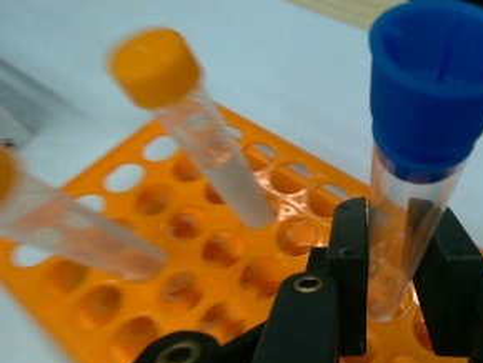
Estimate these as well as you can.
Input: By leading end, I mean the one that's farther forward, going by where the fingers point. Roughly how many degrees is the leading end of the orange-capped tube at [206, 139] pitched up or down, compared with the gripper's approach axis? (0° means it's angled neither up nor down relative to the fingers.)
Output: down by 47 deg
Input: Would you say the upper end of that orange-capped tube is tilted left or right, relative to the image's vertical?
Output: left
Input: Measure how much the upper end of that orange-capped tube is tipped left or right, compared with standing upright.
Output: left by 7 deg
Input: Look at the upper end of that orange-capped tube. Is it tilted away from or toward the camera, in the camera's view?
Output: toward
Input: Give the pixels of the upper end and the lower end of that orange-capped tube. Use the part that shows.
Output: [132, 37] and [267, 223]
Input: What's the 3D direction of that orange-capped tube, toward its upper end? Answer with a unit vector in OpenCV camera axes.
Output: [-0.37, -0.54, -0.76]
